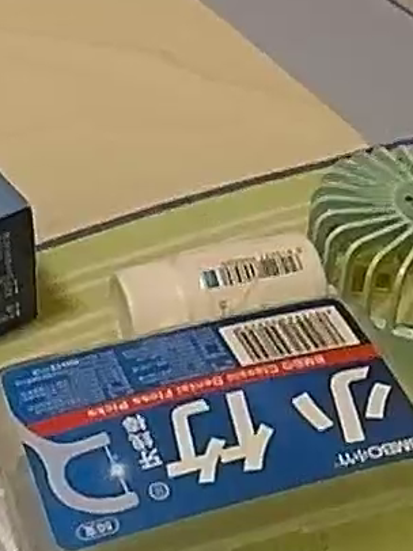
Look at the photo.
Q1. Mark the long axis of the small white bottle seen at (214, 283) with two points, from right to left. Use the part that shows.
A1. (321, 258) and (108, 310)

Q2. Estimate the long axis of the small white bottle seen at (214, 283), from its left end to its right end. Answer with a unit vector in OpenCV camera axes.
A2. x=0.95, y=-0.23, z=0.22

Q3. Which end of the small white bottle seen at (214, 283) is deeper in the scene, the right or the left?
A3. The right end

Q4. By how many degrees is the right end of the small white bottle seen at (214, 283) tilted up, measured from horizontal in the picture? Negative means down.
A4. 14

